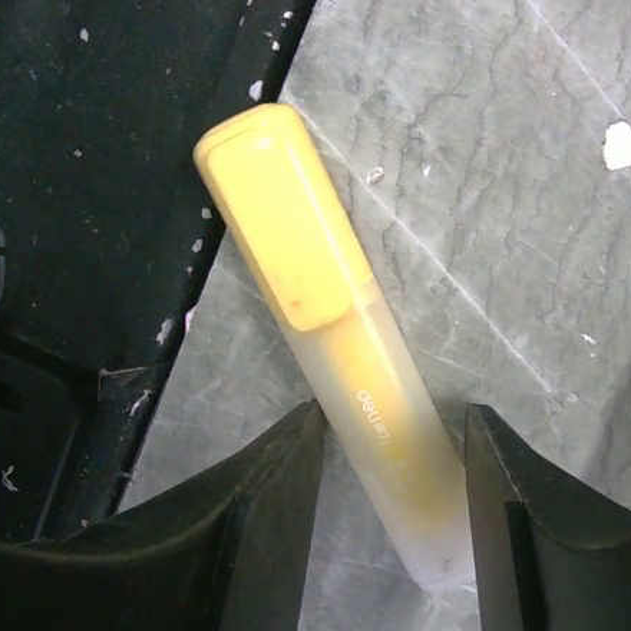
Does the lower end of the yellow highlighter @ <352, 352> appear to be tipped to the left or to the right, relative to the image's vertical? right
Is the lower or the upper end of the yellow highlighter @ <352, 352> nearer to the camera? upper
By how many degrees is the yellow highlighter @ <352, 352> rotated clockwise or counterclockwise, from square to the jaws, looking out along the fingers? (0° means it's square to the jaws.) 26 deg CCW
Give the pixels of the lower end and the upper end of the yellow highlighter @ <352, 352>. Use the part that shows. <458, 586> and <243, 112>
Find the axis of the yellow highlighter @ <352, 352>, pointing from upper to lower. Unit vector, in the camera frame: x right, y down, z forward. [0.41, 0.90, 0.16]
